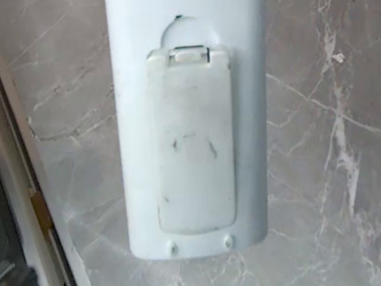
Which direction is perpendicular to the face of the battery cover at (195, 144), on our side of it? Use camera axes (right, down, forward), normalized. (-0.02, 0.50, -0.86)
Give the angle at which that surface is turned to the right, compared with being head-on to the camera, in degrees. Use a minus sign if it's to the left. -1
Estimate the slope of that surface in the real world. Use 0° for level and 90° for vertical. 54°
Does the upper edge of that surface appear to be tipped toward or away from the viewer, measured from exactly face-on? toward
